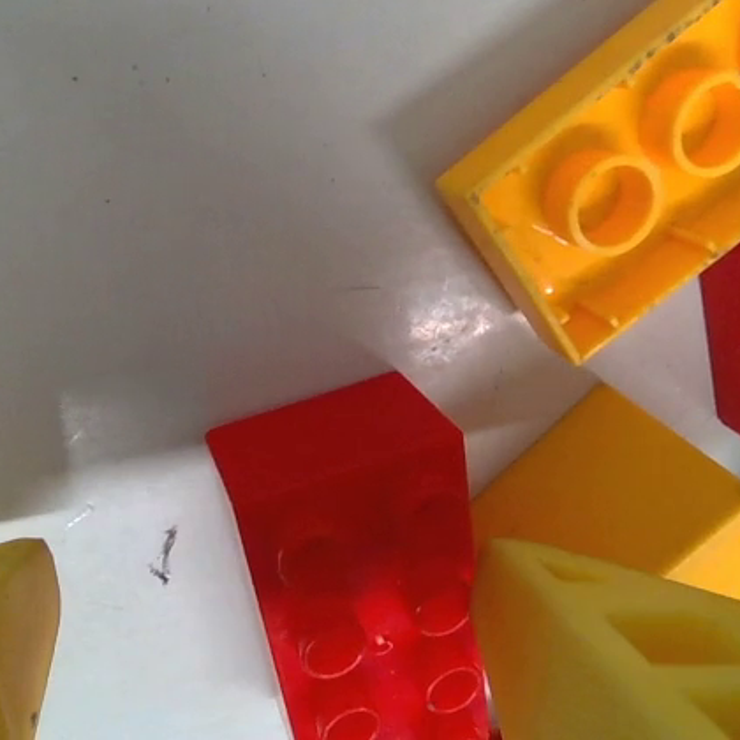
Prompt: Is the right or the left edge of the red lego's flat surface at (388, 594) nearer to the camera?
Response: left

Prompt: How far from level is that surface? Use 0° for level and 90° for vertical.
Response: 2 degrees

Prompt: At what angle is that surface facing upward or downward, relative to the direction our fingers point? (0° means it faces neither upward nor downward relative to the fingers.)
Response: 5 degrees up

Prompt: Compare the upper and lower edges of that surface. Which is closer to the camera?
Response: upper

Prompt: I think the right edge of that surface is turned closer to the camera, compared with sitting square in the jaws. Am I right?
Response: no

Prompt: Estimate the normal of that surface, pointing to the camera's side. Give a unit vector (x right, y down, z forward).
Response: x=0.34, y=0.40, z=-0.85

